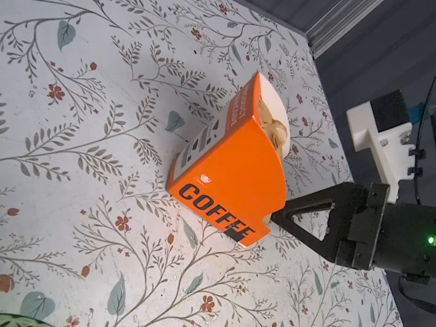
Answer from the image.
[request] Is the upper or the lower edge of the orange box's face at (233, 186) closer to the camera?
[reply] upper
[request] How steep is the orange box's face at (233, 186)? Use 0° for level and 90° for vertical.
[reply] 88 degrees
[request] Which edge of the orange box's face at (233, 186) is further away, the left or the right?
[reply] left
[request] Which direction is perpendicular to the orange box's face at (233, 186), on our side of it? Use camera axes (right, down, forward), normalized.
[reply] (-0.18, 0.68, -0.71)
